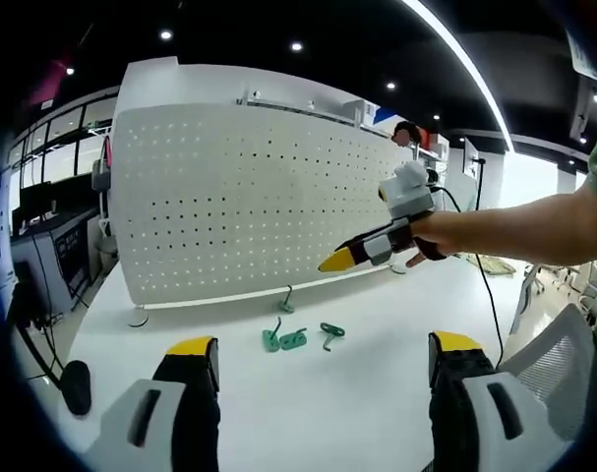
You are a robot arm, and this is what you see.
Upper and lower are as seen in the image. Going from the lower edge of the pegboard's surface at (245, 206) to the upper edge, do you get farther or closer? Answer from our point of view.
Closer
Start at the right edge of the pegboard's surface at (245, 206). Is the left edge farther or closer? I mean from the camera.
Closer
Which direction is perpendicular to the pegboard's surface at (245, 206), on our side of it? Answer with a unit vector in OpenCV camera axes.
[0.43, 0.29, -0.86]
